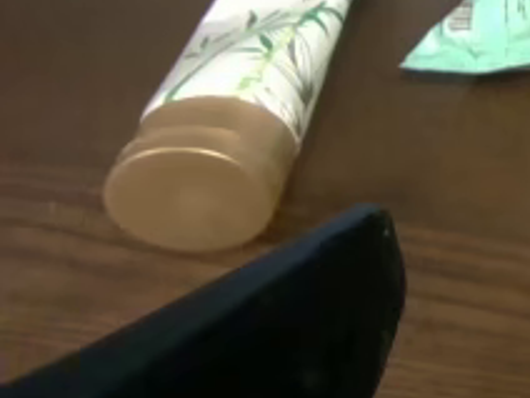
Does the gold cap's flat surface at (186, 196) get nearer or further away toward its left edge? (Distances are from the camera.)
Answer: Further away
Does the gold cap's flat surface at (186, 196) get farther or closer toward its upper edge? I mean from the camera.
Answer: Closer
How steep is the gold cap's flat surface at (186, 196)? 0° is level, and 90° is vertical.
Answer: 87 deg
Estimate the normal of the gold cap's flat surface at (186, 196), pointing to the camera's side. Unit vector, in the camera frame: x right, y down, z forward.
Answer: x=-0.32, y=0.67, z=-0.67
